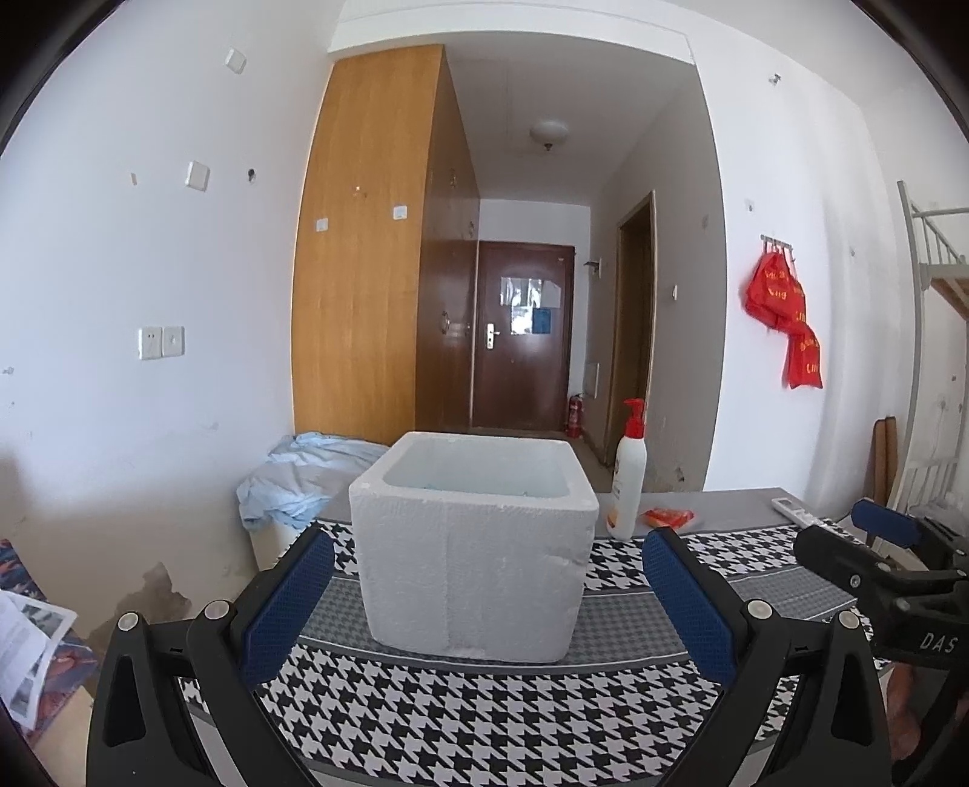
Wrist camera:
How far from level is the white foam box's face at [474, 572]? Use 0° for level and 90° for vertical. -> 89°
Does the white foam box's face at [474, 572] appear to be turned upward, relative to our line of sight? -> no
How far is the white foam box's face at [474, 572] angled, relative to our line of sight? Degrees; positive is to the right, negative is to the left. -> -6
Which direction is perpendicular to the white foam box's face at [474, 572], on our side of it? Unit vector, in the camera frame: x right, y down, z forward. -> x=-0.06, y=0.15, z=-0.99
